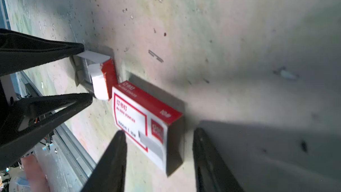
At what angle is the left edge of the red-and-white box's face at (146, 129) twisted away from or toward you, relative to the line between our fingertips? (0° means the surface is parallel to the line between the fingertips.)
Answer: 46 degrees away
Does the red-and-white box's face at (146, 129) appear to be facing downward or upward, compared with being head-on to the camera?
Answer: down
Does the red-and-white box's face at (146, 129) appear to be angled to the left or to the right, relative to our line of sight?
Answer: left
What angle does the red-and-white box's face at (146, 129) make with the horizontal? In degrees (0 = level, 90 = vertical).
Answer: 2 degrees
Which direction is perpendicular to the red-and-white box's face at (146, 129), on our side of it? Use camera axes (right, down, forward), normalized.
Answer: (-0.67, 0.36, -0.65)
